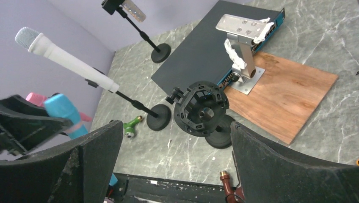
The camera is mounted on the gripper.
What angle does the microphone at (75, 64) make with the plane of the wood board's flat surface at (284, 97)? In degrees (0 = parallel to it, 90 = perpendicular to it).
76°
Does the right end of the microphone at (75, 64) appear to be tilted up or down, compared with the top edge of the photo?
Down
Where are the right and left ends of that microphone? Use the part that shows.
(118, 89) and (18, 32)
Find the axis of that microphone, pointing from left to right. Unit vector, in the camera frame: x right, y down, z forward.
[0.67, 0.45, 0.59]
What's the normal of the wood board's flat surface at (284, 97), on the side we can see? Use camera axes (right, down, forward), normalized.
[-0.51, -0.41, -0.76]
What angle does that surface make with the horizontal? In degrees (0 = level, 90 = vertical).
0°
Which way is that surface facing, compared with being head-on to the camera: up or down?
Up
